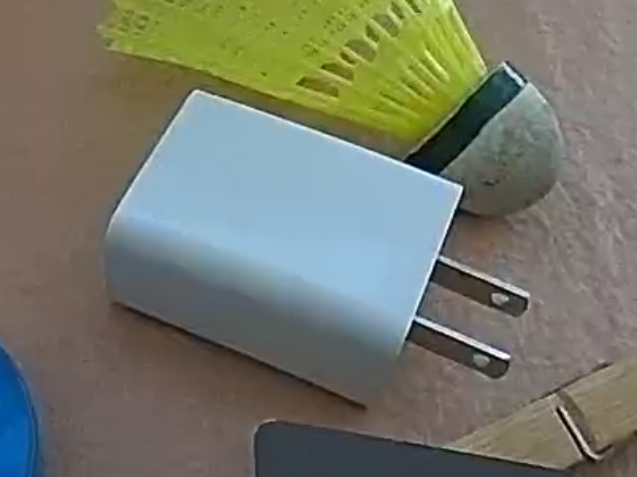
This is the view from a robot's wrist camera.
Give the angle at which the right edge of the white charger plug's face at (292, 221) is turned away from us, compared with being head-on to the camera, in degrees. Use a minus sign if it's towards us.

9

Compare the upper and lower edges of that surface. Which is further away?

upper

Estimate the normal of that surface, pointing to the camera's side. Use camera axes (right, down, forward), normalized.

(0.15, -0.57, -0.81)

